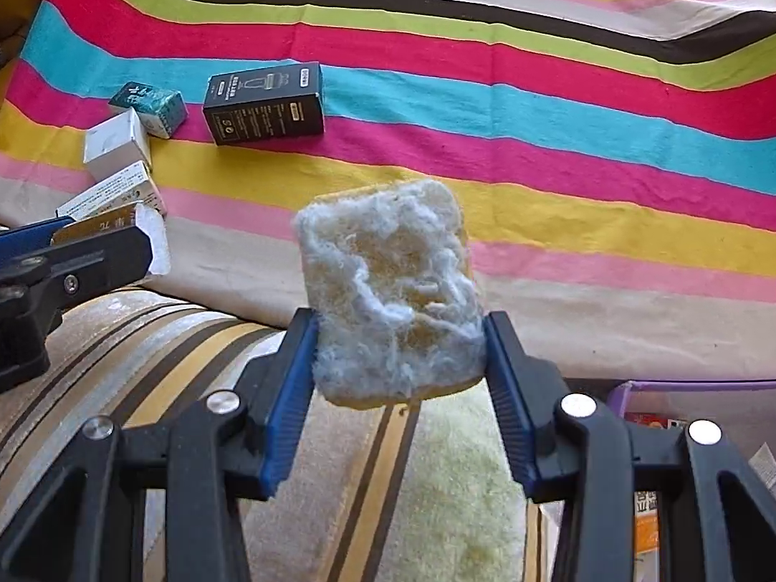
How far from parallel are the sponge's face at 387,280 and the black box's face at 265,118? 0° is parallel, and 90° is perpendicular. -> 78 degrees.
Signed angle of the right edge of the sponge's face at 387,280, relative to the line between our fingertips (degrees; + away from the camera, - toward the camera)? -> 0
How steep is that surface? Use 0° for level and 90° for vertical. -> 11 degrees.
